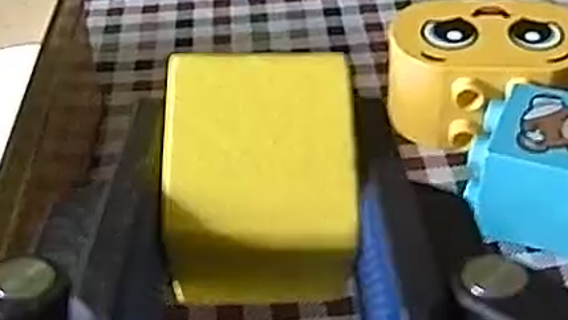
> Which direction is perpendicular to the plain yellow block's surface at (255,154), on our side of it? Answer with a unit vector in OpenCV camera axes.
[0.04, -0.38, -0.92]
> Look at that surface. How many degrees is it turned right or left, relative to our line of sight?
0°
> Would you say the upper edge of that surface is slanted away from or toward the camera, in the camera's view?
away from the camera
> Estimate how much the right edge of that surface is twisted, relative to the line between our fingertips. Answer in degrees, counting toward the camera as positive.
0
